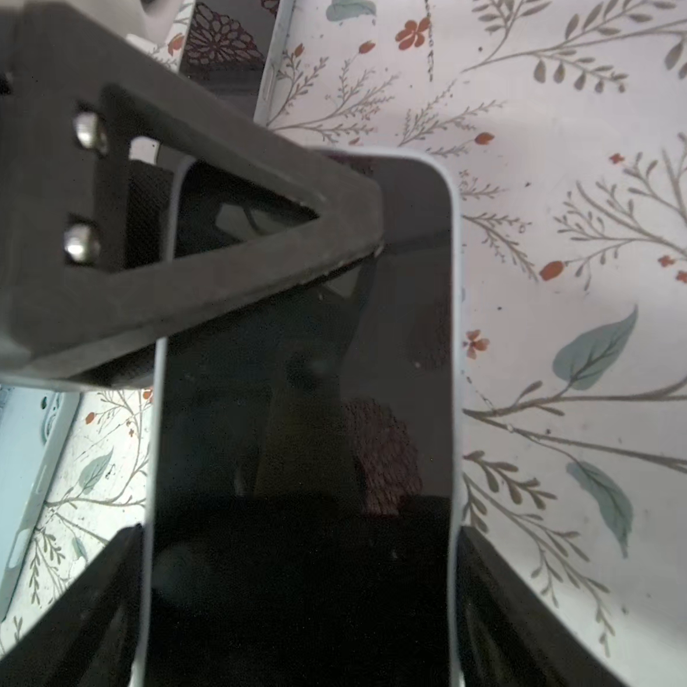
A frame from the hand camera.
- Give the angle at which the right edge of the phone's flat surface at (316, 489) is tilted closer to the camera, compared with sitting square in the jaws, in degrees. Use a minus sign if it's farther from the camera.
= 2
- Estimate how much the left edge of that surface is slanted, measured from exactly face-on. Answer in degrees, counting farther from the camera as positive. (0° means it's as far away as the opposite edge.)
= -1
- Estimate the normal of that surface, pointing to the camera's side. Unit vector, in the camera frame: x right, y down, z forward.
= [0.09, -0.13, -0.99]
